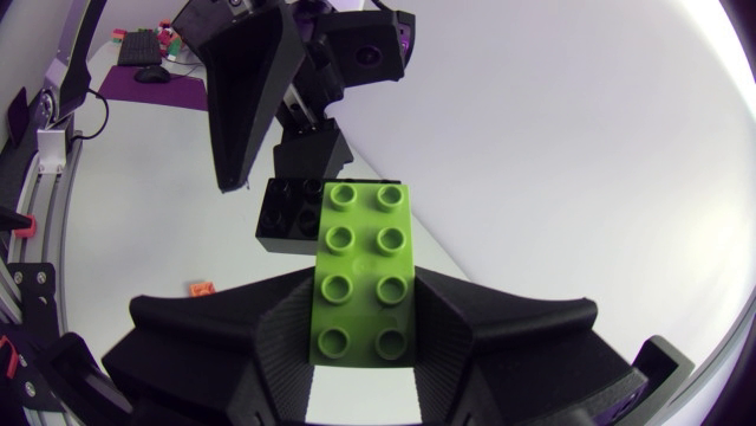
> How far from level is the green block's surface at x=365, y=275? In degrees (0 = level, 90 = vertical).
45°
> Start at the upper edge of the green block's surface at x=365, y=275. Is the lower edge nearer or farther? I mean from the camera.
nearer
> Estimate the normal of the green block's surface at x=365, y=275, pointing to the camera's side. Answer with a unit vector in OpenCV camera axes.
[0.01, -0.42, -0.91]
